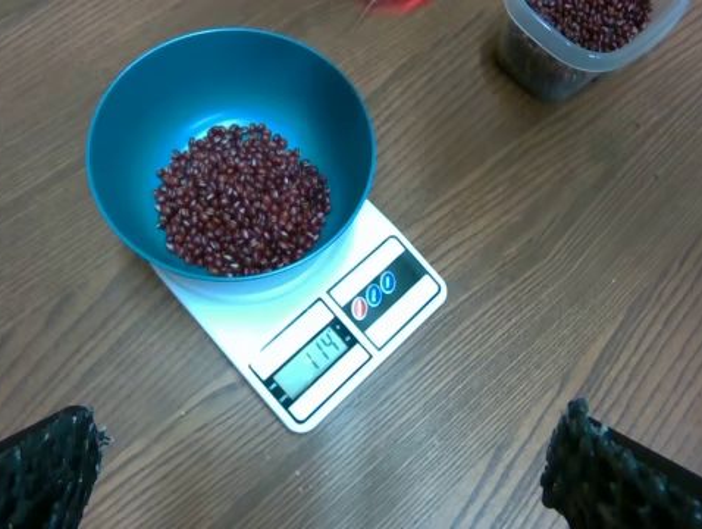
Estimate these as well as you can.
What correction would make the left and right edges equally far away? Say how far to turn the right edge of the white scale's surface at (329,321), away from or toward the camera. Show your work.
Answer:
Normal (right, down, forward): x=0.20, y=-0.23, z=-0.95
Result: turn it 9 degrees toward the camera
